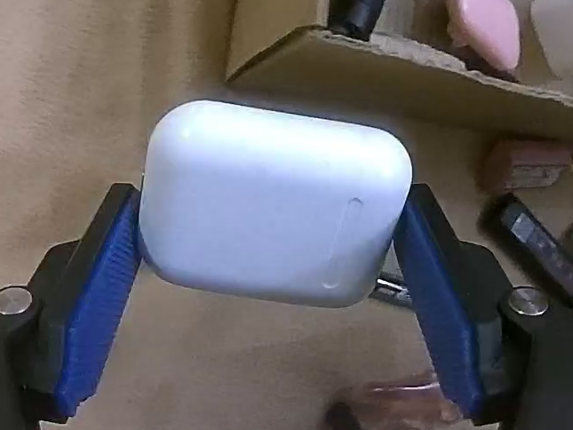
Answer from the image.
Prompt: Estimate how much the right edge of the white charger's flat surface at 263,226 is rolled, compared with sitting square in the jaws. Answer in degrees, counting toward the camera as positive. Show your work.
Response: Normal (right, down, forward): x=0.02, y=0.41, z=-0.91
Line between the fingertips: x=1.00, y=0.00, z=0.05
Result: 1

